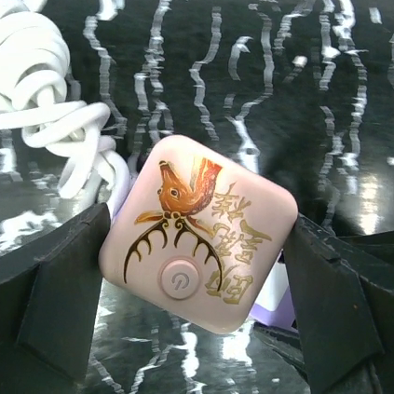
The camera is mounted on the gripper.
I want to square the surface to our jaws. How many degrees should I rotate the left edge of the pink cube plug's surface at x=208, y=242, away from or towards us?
turn it away from us by 4°
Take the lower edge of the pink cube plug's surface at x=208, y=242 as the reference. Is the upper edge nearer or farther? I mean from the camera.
nearer
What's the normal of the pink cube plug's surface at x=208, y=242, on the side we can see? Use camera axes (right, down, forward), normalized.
(0.06, 0.11, -0.99)
